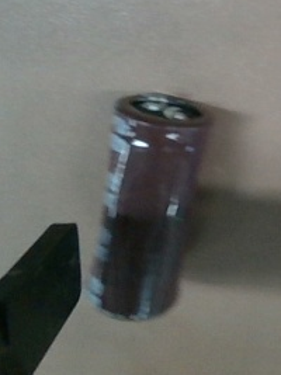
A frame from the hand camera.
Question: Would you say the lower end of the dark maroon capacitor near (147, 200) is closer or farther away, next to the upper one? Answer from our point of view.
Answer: farther away

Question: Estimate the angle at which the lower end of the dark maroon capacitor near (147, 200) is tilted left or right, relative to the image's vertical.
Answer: left by 9 degrees

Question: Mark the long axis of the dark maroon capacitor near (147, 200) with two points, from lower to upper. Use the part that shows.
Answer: (128, 319) and (165, 94)

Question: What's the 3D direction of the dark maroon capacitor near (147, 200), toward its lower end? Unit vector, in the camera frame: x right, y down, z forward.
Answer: x=-0.13, y=0.92, z=0.37

